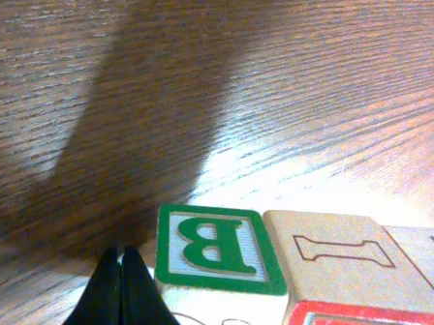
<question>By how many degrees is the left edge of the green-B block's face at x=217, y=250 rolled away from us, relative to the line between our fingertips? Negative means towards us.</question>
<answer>1</answer>
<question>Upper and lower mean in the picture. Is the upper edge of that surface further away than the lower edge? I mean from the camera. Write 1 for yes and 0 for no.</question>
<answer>1</answer>
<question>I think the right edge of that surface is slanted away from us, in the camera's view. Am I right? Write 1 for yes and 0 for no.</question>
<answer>1</answer>
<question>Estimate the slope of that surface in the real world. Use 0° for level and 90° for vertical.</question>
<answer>88 degrees.</answer>
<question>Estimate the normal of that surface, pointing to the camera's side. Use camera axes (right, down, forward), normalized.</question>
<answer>x=0.12, y=-0.87, z=-0.48</answer>
